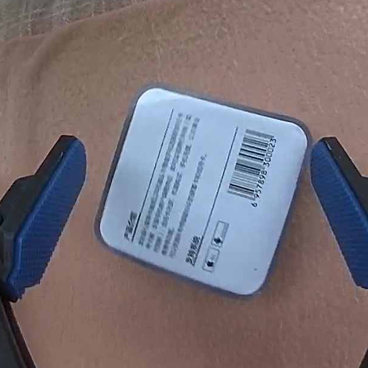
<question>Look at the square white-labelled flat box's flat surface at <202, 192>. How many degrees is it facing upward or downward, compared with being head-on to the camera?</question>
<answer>Down by 5°</answer>
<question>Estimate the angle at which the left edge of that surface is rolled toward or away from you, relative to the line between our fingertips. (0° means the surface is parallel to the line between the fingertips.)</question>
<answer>Away by 15°</answer>
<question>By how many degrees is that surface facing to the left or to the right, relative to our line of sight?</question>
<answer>Left by 14°</answer>
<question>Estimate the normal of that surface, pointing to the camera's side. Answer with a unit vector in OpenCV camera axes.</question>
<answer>(-0.28, 0.07, -0.96)</answer>
